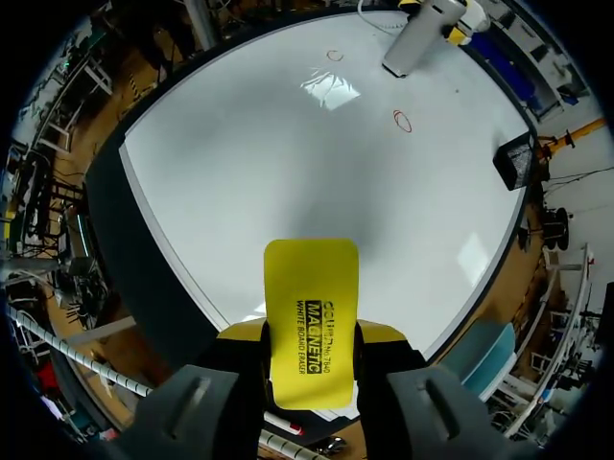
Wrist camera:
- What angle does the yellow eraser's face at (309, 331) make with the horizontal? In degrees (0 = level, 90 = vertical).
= 4°
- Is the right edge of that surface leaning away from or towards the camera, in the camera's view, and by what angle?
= 1° towards
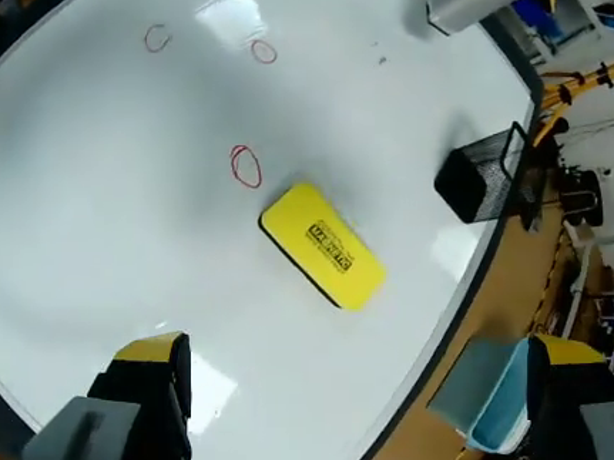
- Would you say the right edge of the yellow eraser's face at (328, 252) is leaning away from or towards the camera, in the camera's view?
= away
